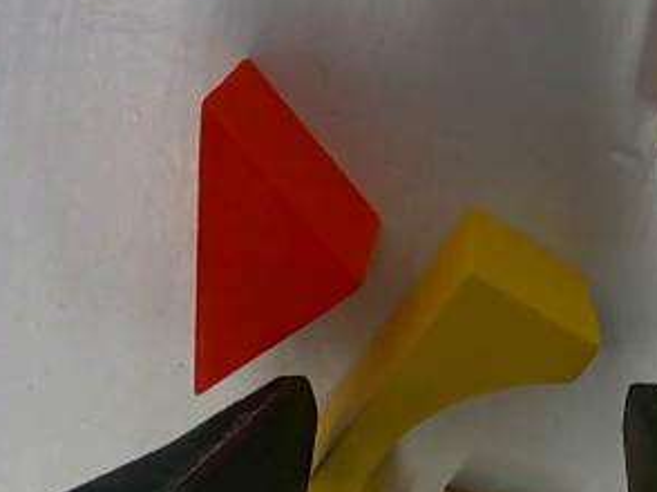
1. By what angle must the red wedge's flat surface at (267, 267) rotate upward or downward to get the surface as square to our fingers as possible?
Turn it down by 26 deg.
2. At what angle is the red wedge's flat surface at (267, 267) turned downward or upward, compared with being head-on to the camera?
Down by 22 deg.
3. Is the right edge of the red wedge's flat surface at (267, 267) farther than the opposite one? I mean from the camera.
No.
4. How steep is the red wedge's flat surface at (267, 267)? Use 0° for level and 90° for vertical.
4 deg.
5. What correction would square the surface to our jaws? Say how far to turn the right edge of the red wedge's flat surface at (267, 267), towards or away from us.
Turn it towards us by 4 deg.
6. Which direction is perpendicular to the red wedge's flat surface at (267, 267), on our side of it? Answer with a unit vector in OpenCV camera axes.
[-0.12, 0.35, -0.93]
